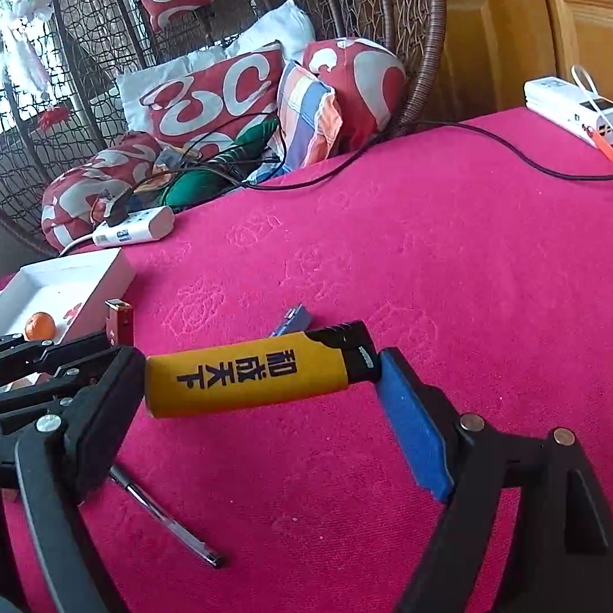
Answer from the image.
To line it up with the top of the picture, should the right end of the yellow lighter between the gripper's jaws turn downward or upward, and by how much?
turn it down by 11°
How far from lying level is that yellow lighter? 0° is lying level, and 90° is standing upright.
14°
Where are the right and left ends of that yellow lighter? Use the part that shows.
375,345 and 144,391
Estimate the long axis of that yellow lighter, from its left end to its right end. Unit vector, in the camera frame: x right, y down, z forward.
x=0.97, y=-0.21, z=0.13
